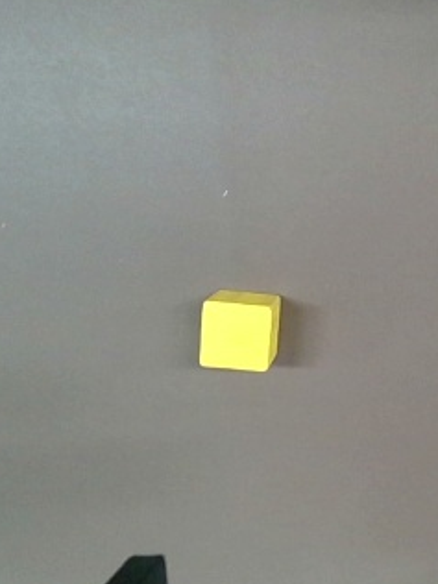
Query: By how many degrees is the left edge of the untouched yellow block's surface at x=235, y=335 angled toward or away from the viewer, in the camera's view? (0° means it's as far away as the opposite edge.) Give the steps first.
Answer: Normal (right, down, forward): [-0.24, 0.15, -0.96]
Result: 13 deg away.
